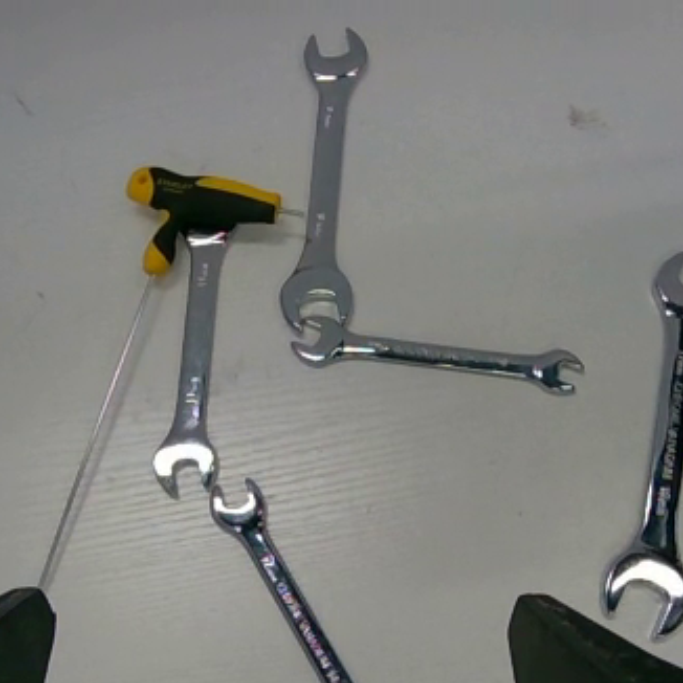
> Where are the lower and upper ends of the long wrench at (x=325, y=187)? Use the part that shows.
(x=315, y=329) and (x=337, y=27)
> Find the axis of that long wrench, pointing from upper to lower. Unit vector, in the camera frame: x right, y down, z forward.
[-0.06, 0.90, -0.43]
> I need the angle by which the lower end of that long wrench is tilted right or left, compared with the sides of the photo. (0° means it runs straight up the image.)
4° left.
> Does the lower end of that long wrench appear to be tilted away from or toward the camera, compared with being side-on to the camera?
Toward the camera.
